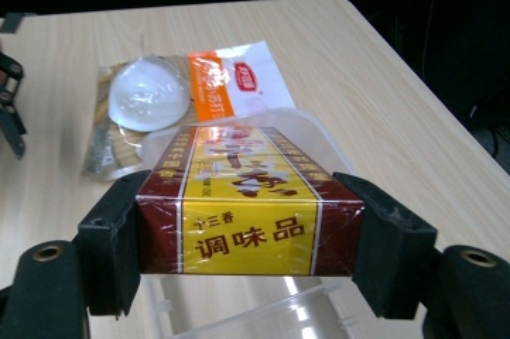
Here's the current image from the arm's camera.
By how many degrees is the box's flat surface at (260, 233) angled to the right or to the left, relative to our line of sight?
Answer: 11° right
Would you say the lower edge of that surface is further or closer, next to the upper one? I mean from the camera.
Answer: further
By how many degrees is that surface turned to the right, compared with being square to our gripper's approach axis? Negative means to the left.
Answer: 1
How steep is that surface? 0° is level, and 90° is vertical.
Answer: 51°
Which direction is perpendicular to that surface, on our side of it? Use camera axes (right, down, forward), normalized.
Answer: x=0.15, y=0.30, z=-0.94
